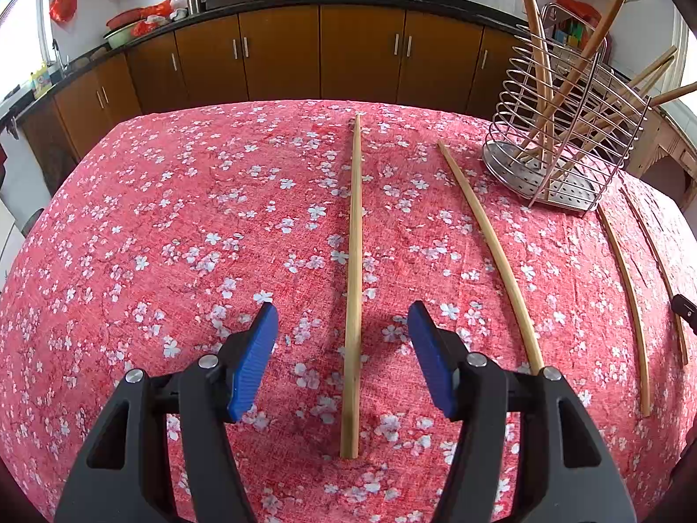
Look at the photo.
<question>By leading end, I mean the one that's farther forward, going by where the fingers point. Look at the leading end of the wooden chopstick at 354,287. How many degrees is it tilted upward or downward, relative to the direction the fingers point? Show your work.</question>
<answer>Ends: upper 356,114; lower 348,458
Axis, lower to upper (right, down, forward): (0.03, -0.83, 0.55)
Fingers: (-0.03, -0.34, 0.94)
Result: Up by 37°.</answer>
